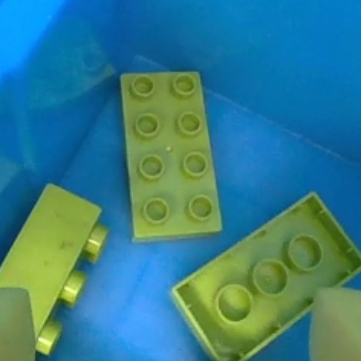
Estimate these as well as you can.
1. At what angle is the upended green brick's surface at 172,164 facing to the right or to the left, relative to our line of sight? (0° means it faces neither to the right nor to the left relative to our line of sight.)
12° right
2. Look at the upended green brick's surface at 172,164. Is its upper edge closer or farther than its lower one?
farther
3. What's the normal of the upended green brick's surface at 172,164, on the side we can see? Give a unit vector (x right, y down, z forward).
[0.20, -0.27, -0.94]
